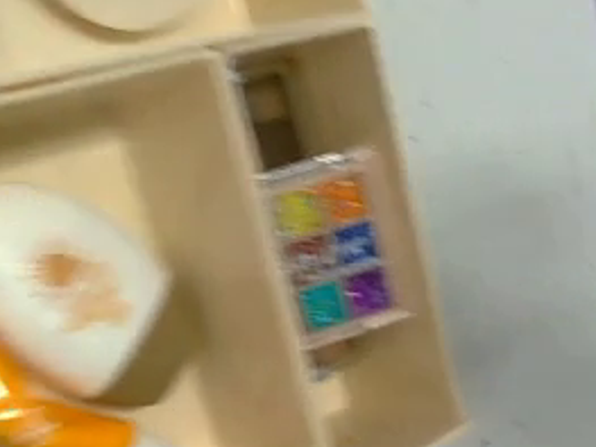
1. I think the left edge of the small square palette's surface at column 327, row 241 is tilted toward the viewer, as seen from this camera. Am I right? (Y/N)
Y
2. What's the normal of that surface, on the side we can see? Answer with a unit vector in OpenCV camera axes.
(0.31, -0.03, -0.95)
